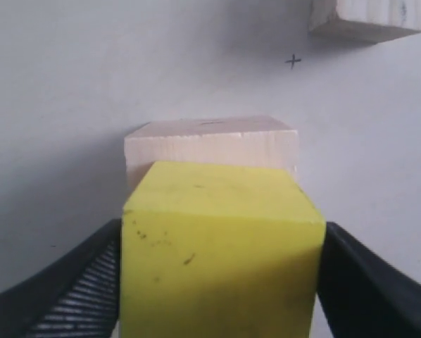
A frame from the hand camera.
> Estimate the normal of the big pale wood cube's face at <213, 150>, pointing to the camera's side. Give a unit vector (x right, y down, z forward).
x=0.00, y=0.19, z=-0.98
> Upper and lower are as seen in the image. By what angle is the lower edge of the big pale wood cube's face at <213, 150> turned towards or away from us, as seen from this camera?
Away by 8°
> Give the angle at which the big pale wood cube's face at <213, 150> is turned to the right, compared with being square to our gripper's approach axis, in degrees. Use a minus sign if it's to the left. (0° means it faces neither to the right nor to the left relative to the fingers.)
2
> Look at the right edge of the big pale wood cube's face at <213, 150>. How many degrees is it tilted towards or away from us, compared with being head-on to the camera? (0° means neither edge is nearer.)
Away by 1°
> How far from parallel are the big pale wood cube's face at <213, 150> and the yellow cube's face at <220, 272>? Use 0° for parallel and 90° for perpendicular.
1°
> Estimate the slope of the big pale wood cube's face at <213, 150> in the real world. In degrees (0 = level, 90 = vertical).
3°
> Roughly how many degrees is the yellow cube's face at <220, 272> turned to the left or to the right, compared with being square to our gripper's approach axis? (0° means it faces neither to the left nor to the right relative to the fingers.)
Right by 2°
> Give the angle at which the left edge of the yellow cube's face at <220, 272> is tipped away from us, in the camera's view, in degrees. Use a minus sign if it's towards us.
-2
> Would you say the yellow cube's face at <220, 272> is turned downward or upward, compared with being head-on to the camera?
Down
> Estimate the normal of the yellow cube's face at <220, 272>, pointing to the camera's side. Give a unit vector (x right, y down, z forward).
x=0.00, y=0.21, z=-0.98
